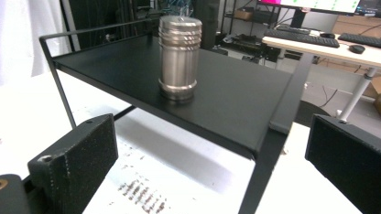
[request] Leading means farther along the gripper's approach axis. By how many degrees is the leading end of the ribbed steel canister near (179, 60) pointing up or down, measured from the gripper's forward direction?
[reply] Down by 75°.
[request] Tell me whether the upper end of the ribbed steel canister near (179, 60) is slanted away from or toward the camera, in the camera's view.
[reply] Toward.
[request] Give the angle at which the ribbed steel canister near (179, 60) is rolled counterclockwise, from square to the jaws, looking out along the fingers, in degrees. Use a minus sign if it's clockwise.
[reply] -2
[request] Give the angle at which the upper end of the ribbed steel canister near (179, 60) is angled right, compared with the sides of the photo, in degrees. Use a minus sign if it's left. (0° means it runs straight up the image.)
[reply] 0
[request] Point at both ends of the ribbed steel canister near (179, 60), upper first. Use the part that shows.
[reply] (179, 16) and (178, 100)
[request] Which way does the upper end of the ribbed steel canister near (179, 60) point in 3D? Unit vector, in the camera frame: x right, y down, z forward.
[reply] [0.04, -0.84, -0.54]
